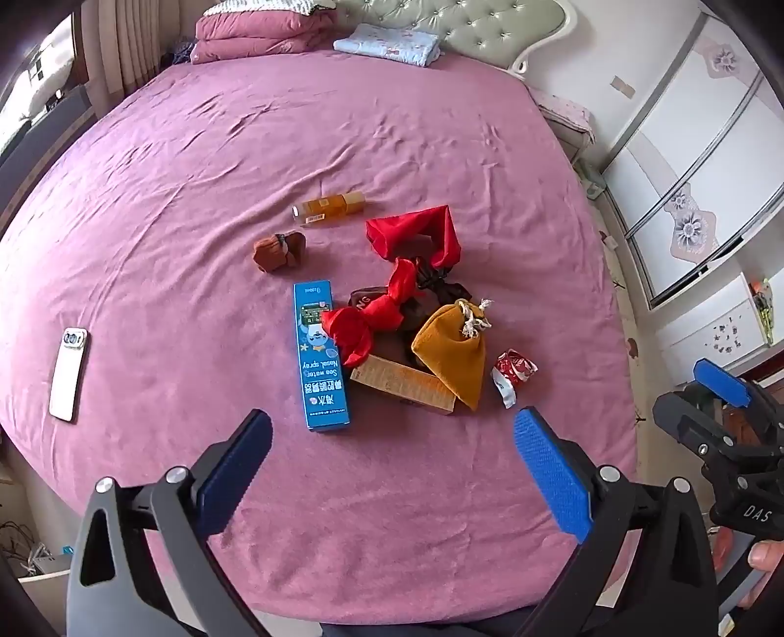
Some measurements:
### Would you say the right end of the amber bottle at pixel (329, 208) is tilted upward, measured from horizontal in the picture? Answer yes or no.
yes

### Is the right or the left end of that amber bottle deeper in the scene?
right

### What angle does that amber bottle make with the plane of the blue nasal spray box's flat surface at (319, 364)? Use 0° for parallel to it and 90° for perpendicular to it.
2 deg

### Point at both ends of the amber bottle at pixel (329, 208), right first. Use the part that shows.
(366, 200) and (293, 217)

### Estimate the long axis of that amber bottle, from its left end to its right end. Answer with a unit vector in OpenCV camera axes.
x=0.88, y=-0.32, z=0.35

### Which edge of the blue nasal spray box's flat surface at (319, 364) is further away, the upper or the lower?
upper

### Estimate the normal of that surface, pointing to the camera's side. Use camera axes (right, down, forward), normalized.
x=0.15, y=-0.44, z=-0.89

